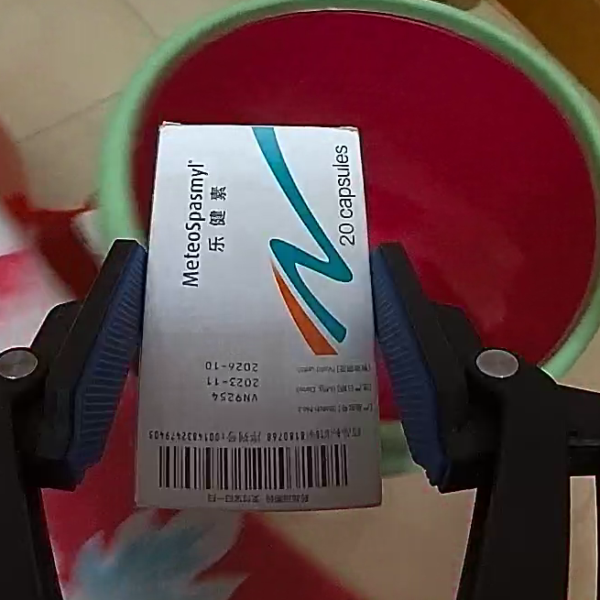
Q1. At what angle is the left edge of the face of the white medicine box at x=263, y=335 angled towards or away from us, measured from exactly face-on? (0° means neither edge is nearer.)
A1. Towards us by 2 deg.

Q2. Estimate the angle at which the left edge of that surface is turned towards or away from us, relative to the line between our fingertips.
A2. Towards us by 1 deg.

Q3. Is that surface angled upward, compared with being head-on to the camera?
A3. Yes.

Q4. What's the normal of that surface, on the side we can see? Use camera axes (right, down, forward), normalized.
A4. x=0.09, y=-0.21, z=-0.97

